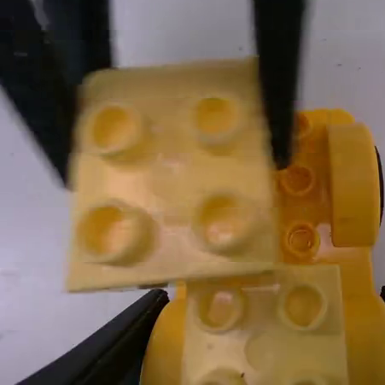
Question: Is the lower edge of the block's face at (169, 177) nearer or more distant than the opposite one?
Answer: nearer

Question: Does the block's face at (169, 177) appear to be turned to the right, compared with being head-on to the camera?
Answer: no

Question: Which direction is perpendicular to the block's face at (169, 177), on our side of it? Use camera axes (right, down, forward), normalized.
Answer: (-0.22, -0.21, -0.95)

